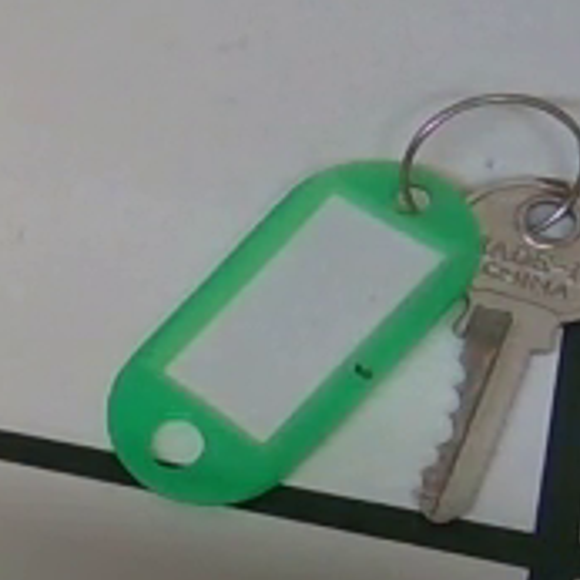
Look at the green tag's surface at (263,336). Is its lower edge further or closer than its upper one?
Closer

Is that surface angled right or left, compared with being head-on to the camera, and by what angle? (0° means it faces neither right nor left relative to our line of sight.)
Left by 2 deg

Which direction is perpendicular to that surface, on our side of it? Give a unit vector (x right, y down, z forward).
(-0.03, -0.41, -0.91)

